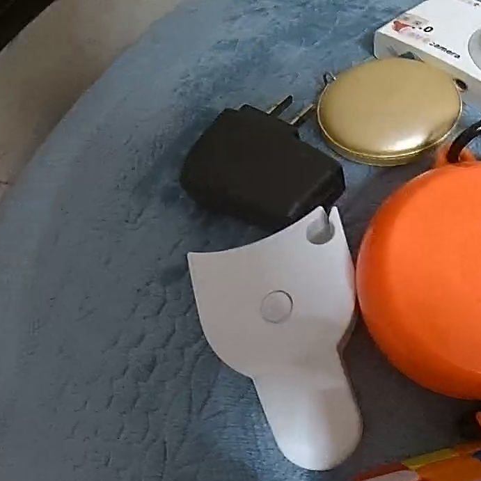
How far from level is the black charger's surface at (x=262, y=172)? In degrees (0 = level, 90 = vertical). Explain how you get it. Normal (right, down, forward): [-0.37, -0.31, -0.88]
Up: [-0.33, -0.33, -0.88]
Result: 2°
